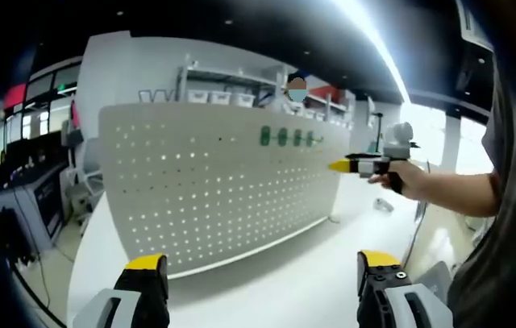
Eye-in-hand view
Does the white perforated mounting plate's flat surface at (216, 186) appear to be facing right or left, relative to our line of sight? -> Right
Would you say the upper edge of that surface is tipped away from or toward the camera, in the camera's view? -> Toward the camera
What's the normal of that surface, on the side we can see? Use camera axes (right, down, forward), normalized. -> [0.57, 0.23, -0.78]
